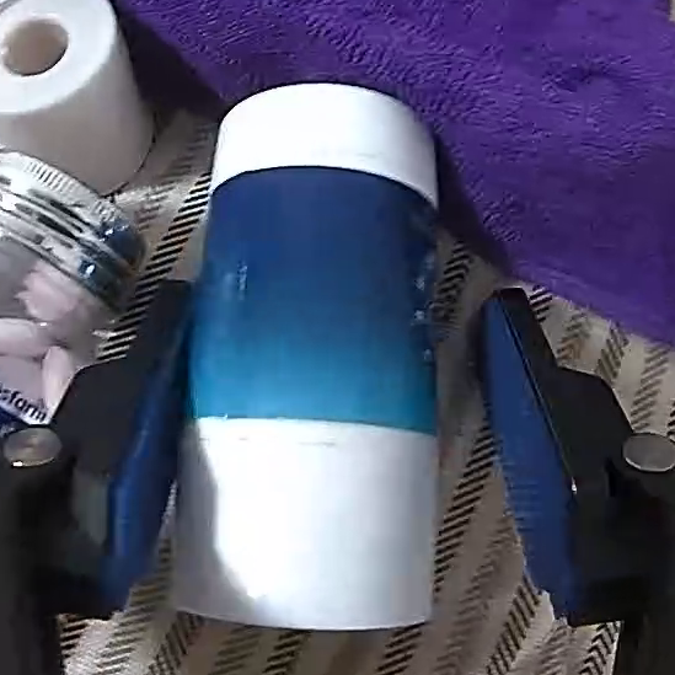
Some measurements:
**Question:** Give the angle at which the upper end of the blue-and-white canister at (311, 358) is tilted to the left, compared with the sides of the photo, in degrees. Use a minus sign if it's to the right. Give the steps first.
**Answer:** Ends: upper (317, 83); lower (307, 630)
Result: -1

